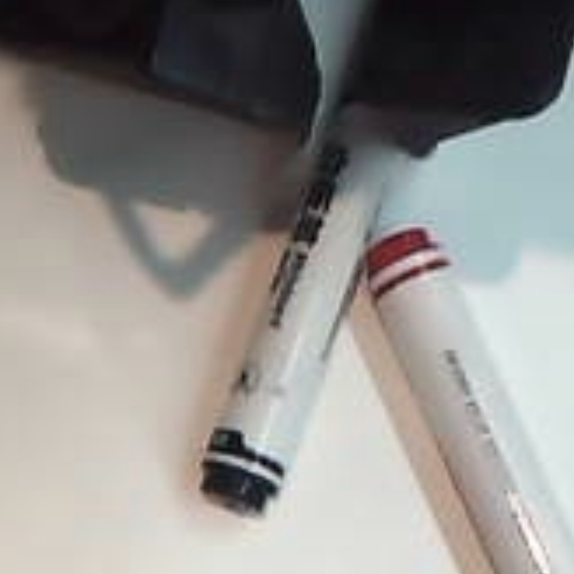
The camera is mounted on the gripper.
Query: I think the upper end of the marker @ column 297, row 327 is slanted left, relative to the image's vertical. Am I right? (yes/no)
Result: No
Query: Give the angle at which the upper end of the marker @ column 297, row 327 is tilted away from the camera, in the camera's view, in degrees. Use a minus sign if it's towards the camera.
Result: 22
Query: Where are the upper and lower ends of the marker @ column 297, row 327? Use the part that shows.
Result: column 369, row 137 and column 229, row 509
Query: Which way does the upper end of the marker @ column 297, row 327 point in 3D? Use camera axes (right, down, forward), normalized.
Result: x=0.33, y=-0.86, z=0.38
